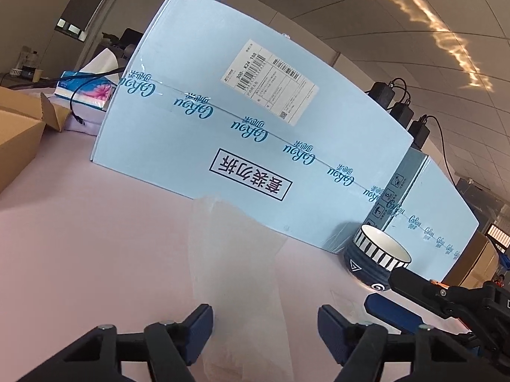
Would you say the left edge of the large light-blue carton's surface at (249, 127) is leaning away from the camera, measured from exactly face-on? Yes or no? no
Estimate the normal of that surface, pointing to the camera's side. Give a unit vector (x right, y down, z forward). x=0.23, y=0.35, z=-0.91
